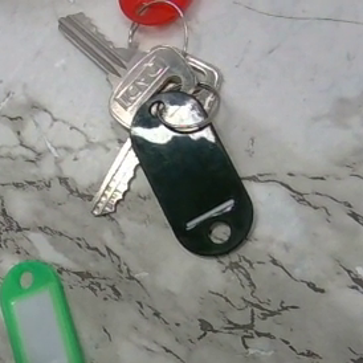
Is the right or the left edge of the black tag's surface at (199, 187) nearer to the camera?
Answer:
right
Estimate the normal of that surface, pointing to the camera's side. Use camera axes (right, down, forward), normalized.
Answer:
x=-0.21, y=-0.14, z=-0.97
